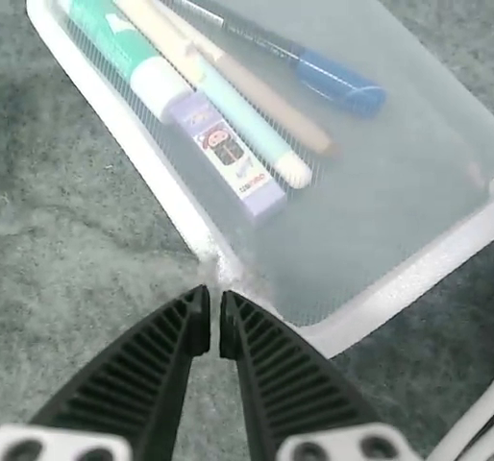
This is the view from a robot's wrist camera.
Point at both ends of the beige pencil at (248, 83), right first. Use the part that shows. (331, 154) and (154, 3)
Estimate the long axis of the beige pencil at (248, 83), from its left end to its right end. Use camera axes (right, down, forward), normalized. x=0.71, y=0.67, z=-0.20
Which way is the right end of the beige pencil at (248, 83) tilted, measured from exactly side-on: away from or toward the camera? Toward.
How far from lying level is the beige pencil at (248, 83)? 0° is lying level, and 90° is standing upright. 3 deg.
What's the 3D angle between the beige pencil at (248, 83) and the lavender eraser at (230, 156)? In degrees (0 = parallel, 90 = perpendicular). 8 deg.
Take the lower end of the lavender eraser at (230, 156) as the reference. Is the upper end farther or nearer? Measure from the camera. Farther.
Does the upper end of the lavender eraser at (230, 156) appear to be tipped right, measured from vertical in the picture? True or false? False.
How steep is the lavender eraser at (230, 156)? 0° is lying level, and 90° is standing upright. 5 deg.
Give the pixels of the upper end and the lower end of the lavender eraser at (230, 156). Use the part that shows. (182, 97) and (274, 212)
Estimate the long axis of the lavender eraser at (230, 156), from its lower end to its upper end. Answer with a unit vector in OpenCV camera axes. x=-0.60, y=-0.77, z=0.20
